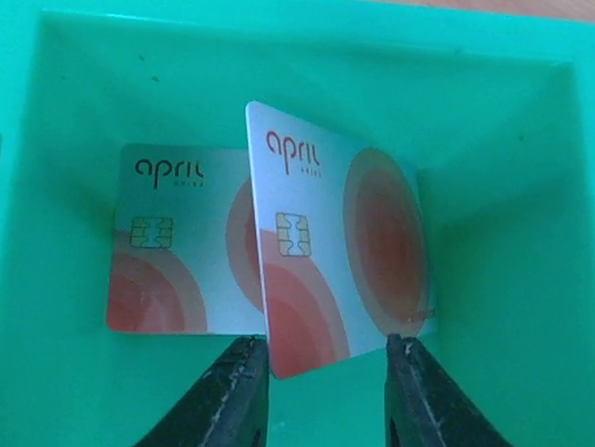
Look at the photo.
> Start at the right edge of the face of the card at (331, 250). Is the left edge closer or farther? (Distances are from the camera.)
Closer
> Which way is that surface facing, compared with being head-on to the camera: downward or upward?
Upward
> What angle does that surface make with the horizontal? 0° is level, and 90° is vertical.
48°
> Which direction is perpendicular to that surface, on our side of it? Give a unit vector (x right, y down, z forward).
x=0.81, y=-0.21, z=-0.54
